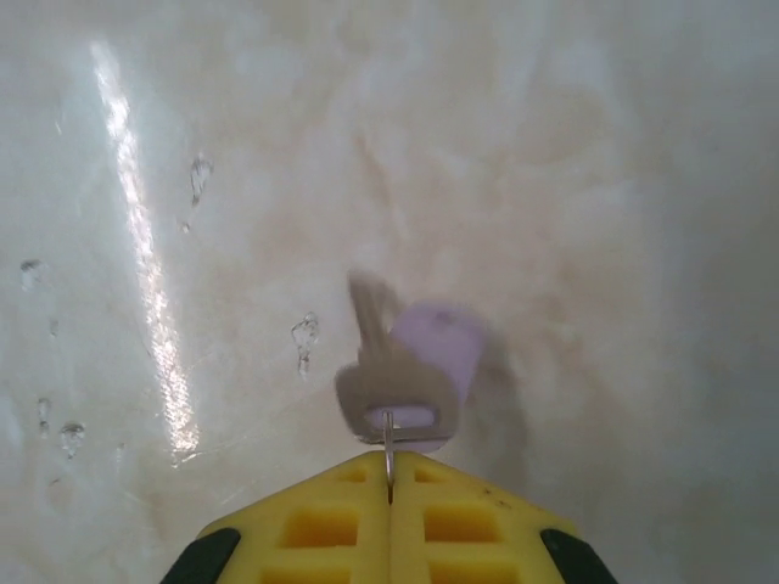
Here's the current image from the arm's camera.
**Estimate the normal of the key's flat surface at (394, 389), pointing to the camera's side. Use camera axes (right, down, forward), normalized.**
[-0.01, 0.04, -1.00]

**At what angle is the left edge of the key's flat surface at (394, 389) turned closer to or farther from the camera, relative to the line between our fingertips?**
Farther by 1°.

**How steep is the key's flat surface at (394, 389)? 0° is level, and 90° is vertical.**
0°.

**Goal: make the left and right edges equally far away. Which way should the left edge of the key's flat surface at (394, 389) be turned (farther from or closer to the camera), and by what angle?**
0°.

